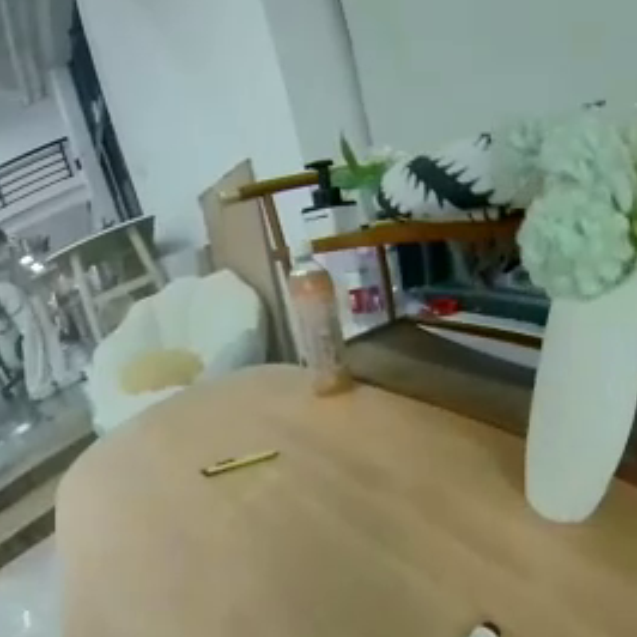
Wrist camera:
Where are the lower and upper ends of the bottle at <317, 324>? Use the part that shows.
<332, 394> and <301, 250>
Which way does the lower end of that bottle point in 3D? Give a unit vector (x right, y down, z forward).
[0.21, 0.96, 0.18]
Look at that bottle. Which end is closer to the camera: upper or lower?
upper
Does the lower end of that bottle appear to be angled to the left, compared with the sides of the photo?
nope
